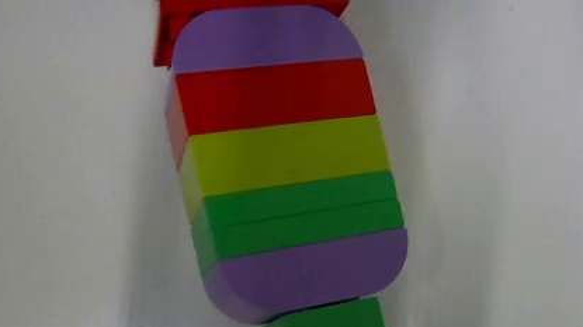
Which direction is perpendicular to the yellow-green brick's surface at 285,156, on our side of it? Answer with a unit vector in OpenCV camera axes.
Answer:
x=0.21, y=-0.37, z=-0.91
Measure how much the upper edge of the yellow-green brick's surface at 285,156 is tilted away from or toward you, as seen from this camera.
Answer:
23 degrees away from me
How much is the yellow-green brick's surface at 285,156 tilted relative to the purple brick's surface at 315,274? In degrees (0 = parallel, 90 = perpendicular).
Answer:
6 degrees
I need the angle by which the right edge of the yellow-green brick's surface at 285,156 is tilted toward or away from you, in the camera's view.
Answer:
12 degrees away from me
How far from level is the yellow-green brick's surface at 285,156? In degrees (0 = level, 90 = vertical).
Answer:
19 degrees
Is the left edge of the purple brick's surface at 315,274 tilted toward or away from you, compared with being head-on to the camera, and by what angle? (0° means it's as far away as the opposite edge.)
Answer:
15 degrees toward me
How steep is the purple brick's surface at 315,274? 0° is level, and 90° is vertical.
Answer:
19 degrees
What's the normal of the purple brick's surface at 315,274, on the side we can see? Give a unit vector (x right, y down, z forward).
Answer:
x=0.22, y=-0.27, z=-0.94
